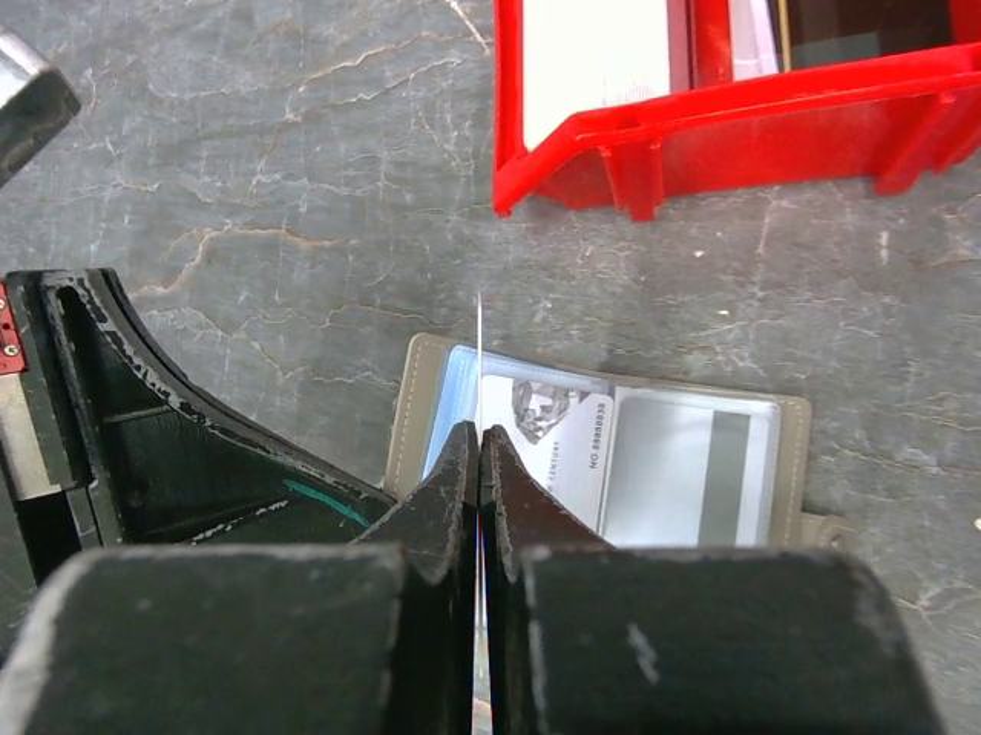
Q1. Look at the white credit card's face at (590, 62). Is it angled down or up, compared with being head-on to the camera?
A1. Up.

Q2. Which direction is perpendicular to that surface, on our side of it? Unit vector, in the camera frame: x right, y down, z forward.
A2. (-0.24, -0.15, -0.96)

